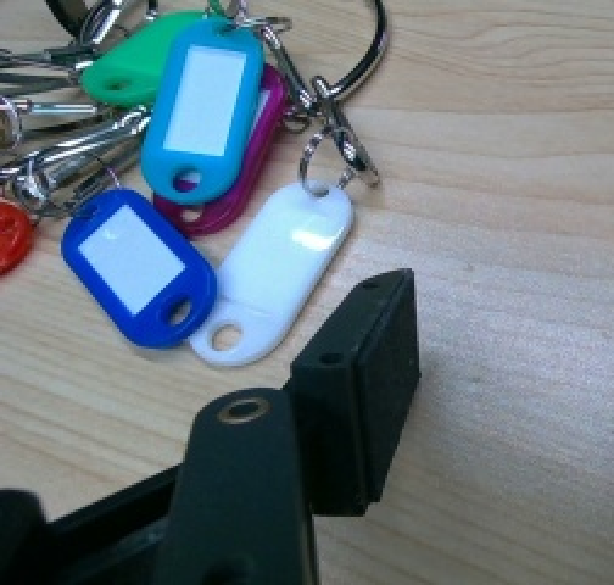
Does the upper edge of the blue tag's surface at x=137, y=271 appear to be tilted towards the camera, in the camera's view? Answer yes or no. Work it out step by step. Normal (right, down, forward): [-0.41, -0.42, -0.81]
Result: no
